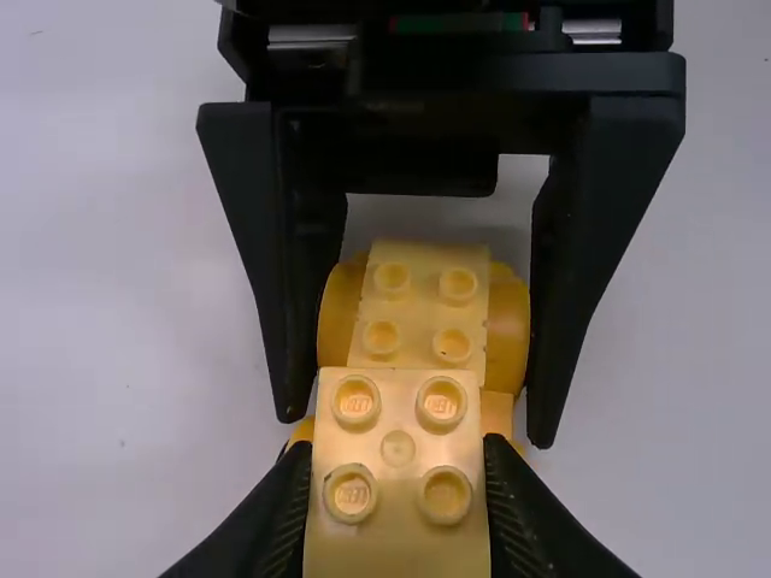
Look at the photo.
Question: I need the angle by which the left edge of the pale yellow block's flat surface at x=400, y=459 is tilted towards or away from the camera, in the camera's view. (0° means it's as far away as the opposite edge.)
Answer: Away by 1 degree

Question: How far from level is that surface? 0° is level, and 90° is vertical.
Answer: 3 degrees

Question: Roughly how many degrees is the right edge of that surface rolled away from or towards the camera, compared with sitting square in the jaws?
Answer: Towards by 2 degrees

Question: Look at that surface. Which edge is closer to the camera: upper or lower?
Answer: Lower

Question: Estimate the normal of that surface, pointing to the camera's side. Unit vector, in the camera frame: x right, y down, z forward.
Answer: (-0.05, -0.48, -0.88)

